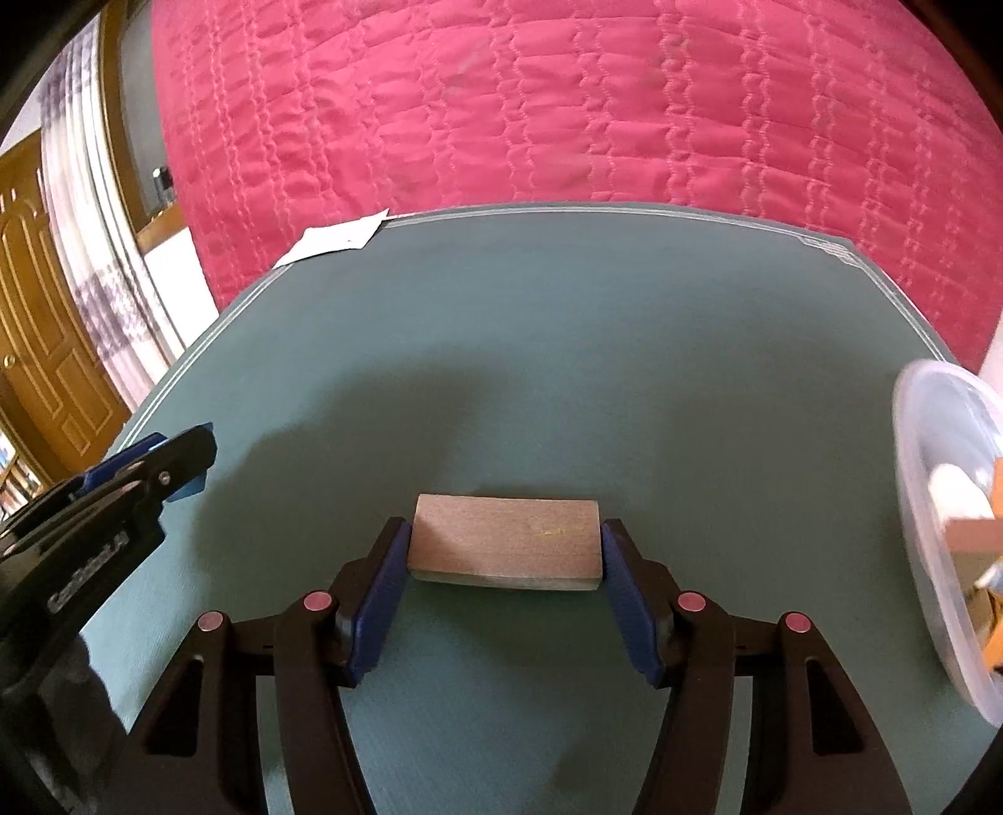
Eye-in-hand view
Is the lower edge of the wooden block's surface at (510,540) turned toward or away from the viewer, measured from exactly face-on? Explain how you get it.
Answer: Normal (right, down, forward): x=-0.07, y=-0.64, z=-0.76
Result: toward
